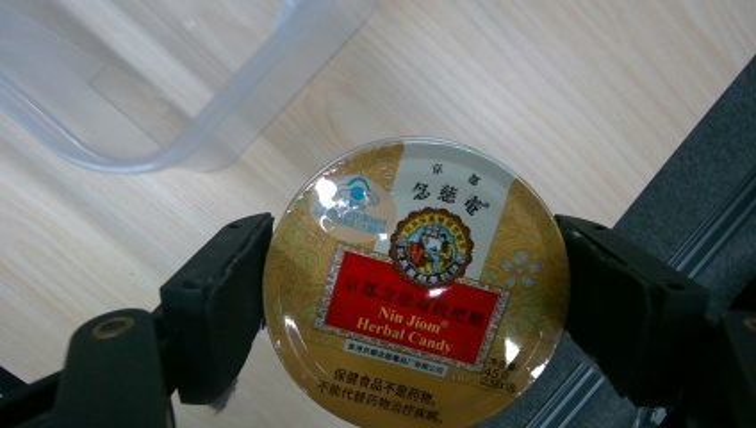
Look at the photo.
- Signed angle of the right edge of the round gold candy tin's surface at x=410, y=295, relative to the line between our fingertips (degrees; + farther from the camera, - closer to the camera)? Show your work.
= Normal (right, down, forward): [0.02, 0.07, -1.00]
Line between the fingertips: [1.00, 0.01, 0.01]
Result: 1
